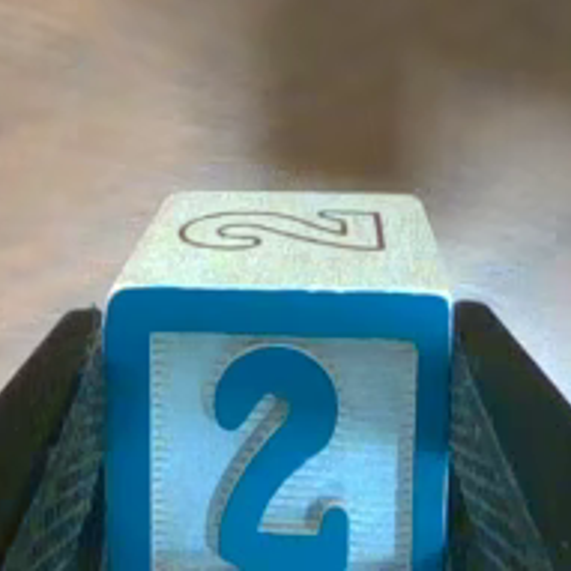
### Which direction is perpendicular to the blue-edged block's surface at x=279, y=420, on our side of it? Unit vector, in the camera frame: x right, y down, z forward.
[-0.01, 0.29, -0.96]

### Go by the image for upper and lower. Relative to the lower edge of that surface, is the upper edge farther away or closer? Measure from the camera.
closer

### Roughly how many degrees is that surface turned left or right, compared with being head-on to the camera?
left by 1°

